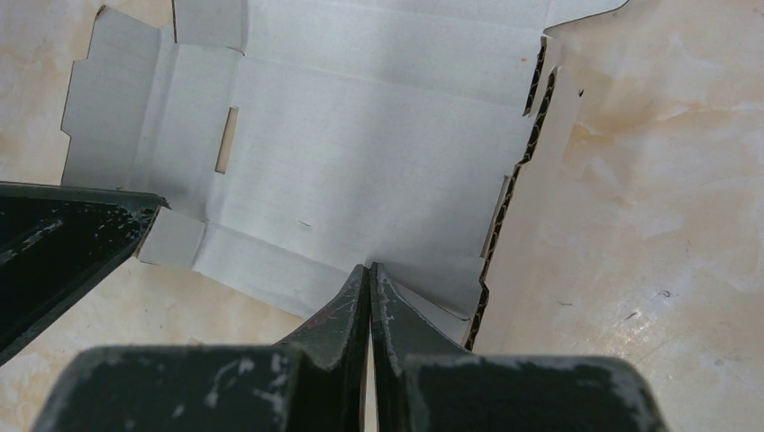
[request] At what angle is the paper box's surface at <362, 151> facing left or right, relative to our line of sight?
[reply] left by 23°
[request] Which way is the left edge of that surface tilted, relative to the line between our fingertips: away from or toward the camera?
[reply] away from the camera
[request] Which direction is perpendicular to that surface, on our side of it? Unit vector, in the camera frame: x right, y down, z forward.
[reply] [-0.34, 0.01, -0.94]
